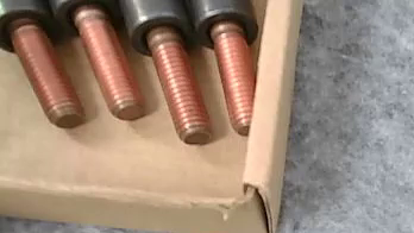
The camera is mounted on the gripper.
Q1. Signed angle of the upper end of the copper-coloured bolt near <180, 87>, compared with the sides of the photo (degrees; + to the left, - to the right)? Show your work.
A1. Ends: upper <159, 26>; lower <198, 144>
Result: 18

